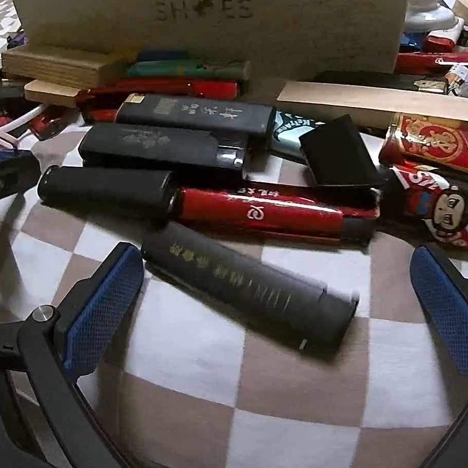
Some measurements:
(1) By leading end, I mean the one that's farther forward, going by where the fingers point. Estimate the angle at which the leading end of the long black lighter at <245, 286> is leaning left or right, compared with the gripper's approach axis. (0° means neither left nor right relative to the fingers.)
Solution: 66° left
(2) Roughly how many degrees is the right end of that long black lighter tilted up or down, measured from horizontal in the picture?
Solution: 27° down
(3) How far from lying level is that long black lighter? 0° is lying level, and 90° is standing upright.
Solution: 0°
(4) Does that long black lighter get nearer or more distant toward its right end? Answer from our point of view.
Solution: nearer
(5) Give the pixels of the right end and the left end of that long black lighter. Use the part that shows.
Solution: <347, 331> and <149, 230>
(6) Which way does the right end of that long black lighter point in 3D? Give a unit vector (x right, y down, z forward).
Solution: x=0.84, y=0.41, z=-0.35
